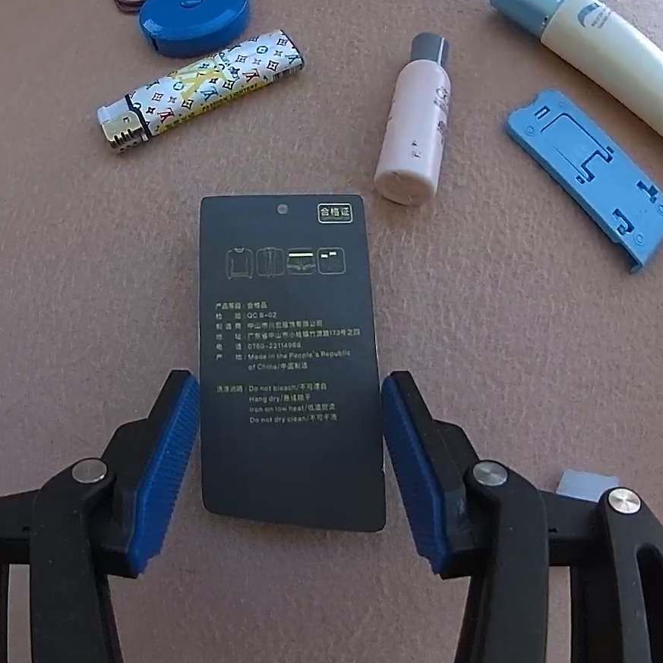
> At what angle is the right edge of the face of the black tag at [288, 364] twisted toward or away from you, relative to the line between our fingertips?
2 degrees toward me
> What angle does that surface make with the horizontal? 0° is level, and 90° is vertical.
3 degrees
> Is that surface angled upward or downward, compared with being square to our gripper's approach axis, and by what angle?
33 degrees upward
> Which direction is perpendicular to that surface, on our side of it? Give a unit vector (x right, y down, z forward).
[0.05, -0.17, -0.98]
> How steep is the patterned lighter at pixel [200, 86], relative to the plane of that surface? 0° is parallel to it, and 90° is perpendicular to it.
1 degree
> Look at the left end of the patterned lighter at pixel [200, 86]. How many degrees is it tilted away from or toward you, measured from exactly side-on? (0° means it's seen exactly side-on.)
5 degrees toward me
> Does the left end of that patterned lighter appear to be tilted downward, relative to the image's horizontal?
yes
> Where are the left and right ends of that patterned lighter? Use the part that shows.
[105, 135] and [297, 44]
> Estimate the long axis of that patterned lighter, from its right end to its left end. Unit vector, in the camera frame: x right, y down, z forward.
[-0.87, 0.48, -0.10]
